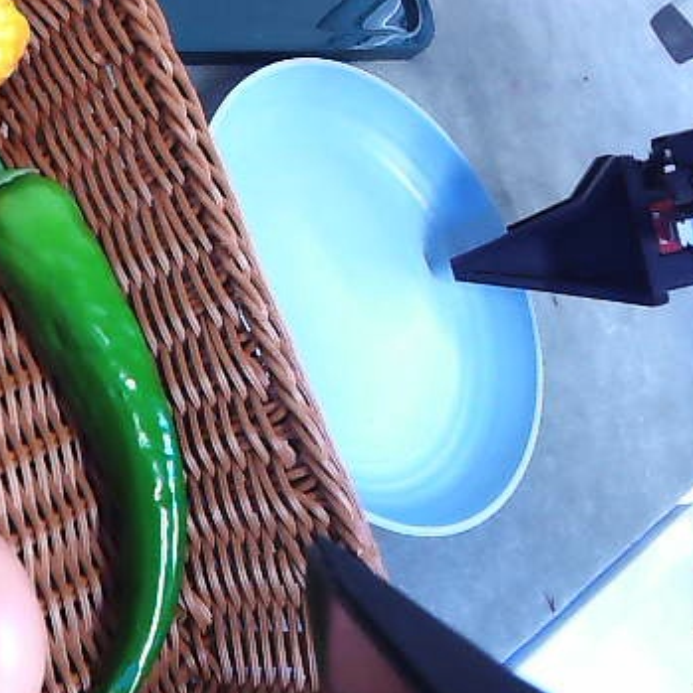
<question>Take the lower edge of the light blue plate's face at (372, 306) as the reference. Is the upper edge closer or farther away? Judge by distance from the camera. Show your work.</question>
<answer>Normal (right, down, forward): [0.71, -0.28, -0.64]
Result: Farther away.</answer>
